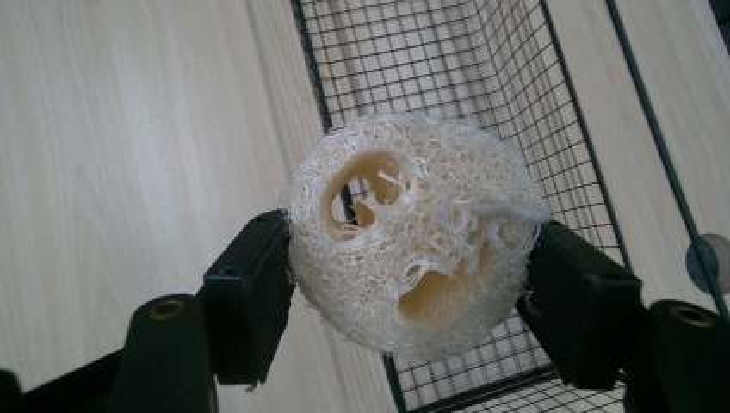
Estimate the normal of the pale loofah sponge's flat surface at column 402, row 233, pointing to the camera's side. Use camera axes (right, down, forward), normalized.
x=-0.10, y=0.09, z=-0.99

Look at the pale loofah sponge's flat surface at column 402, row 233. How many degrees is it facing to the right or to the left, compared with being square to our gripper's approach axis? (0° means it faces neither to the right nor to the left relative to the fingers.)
left by 6 deg

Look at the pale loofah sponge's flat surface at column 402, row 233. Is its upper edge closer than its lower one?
yep

